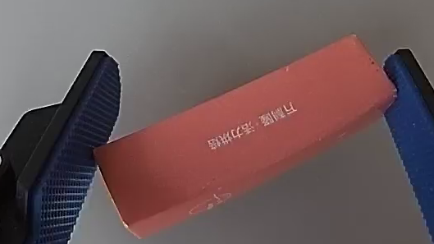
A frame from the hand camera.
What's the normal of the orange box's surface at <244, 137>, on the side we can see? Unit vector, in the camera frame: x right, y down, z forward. [0.04, -0.26, -0.97]
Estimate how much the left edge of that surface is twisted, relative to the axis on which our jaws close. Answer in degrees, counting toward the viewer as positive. 5
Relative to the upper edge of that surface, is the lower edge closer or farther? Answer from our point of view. closer
